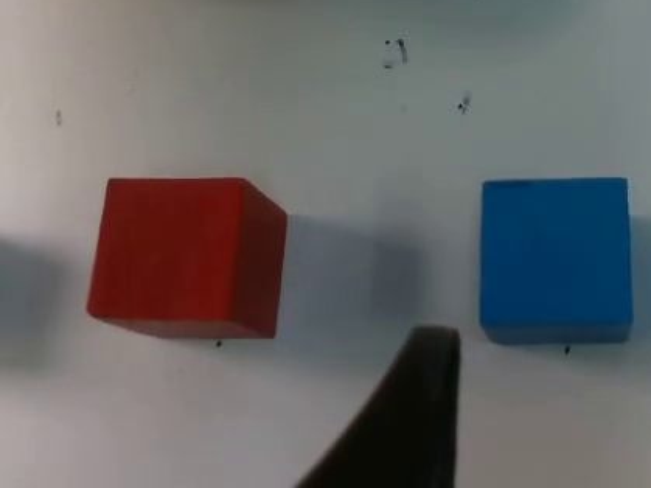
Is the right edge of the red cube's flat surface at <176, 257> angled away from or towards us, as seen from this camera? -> towards us
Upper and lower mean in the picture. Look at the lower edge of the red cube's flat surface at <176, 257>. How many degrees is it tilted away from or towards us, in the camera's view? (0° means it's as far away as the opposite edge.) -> towards us by 15 degrees
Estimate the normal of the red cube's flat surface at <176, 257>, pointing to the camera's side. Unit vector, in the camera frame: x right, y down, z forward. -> x=-0.26, y=-0.25, z=-0.93
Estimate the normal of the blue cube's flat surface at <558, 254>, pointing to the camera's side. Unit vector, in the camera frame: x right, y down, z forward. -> x=-0.26, y=-0.23, z=-0.94
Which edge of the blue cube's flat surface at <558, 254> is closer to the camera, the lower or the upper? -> the lower edge
